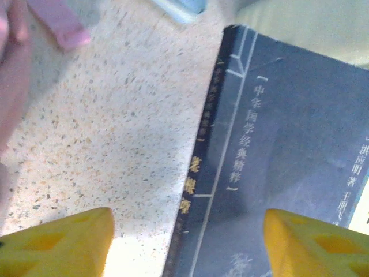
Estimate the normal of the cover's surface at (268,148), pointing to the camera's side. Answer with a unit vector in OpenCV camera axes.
(0.27, 0.20, -0.94)
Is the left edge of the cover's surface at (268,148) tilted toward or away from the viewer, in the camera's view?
Toward
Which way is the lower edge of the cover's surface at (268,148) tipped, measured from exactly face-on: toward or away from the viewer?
Away
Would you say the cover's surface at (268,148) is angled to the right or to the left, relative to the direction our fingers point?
Right
